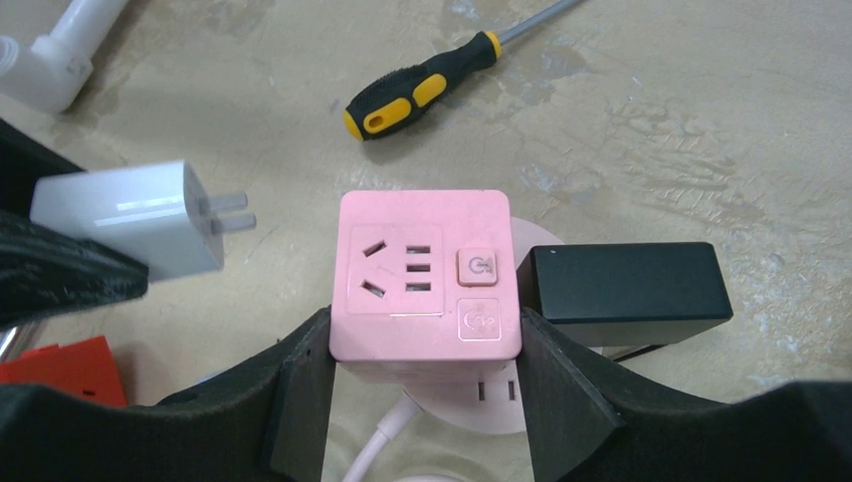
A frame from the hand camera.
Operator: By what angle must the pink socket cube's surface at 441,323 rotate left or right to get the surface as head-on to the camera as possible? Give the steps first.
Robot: Normal (right, down, forward): (-0.03, -0.42, -0.91)
Result: 0°.
